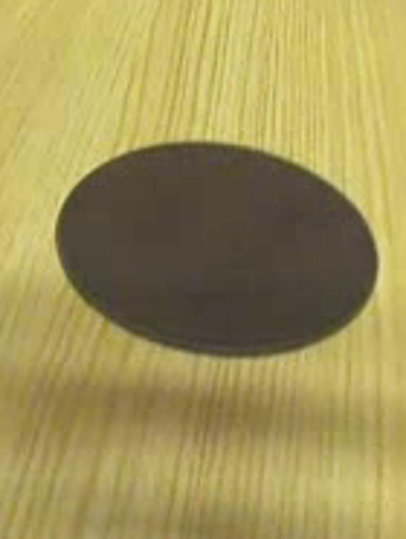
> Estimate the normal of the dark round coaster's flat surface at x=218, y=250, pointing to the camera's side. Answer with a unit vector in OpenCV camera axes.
[0.14, -0.72, -0.68]
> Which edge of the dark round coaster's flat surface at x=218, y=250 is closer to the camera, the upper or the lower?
lower
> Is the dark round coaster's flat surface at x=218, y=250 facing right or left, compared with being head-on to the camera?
right
